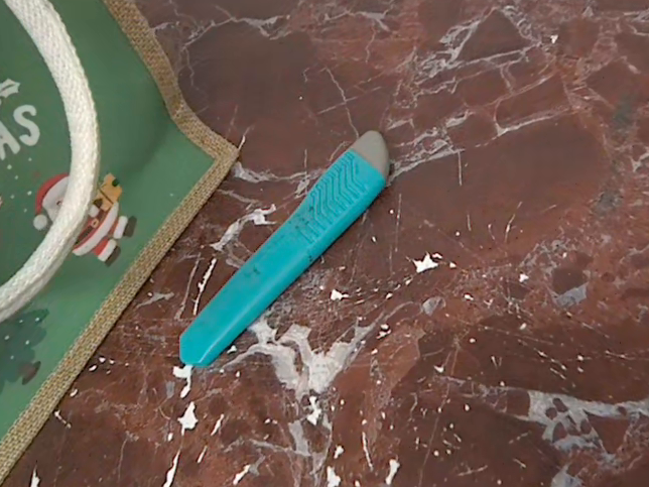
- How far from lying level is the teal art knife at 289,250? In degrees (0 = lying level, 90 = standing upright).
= 1 deg
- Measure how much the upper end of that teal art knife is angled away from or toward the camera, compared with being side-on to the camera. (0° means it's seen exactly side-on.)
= 7 deg away
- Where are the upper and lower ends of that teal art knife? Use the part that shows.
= 389,145 and 182,362
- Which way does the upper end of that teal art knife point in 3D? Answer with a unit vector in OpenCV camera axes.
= [0.70, -0.70, 0.16]
